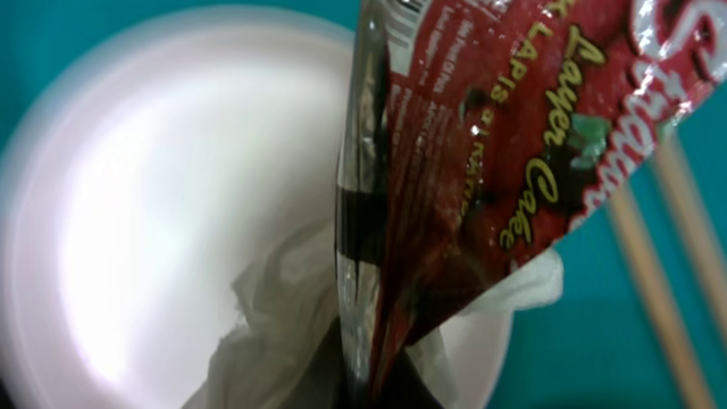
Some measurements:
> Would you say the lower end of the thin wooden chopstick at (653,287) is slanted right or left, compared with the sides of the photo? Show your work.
Ends: lower (703,408); upper (615,188)
Result: Right.
